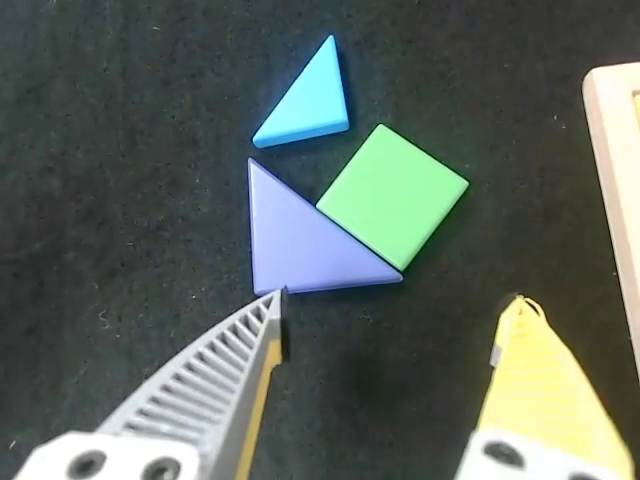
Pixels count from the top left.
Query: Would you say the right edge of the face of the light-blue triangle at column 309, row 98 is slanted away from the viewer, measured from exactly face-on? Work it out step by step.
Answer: Normal (right, down, forward): x=-0.17, y=-0.20, z=-0.96
Result: No
